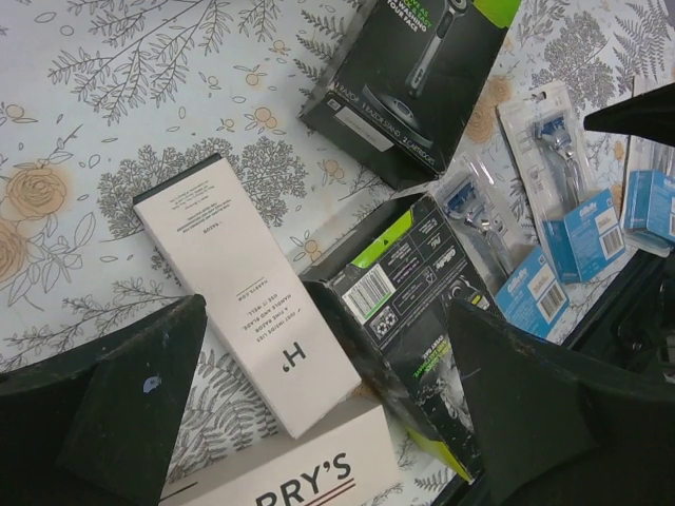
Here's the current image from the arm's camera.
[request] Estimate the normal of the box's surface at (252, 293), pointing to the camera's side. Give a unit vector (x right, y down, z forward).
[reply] x=0.44, y=-0.02, z=-0.90
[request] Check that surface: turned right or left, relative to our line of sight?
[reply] right
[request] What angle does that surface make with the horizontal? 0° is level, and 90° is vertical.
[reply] 1 degree
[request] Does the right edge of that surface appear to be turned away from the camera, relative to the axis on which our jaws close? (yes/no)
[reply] yes
